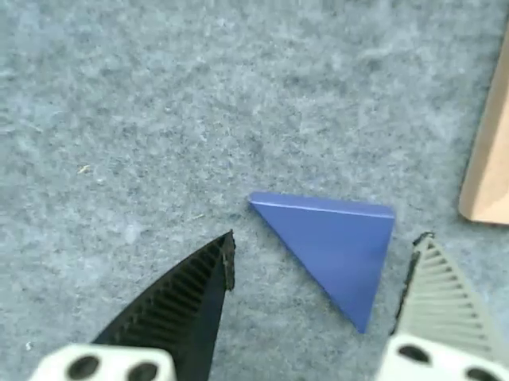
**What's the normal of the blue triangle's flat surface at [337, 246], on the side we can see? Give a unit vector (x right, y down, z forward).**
(0.00, 0.32, -0.95)

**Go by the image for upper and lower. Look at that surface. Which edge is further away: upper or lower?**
lower

